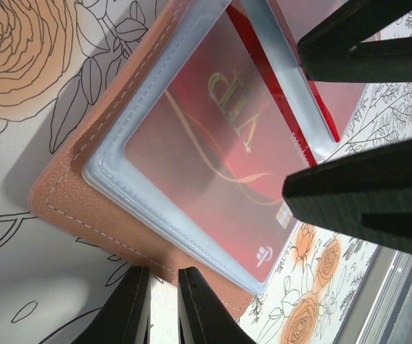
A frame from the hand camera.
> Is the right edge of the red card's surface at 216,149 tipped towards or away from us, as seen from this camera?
away
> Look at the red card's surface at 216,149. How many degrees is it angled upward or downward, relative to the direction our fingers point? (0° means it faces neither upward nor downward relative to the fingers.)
14° up
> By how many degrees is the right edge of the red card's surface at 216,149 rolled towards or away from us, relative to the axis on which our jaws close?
35° away
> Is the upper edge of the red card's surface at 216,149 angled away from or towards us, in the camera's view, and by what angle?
8° towards
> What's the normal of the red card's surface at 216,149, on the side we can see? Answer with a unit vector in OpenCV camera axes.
x=0.68, y=0.15, z=-0.72
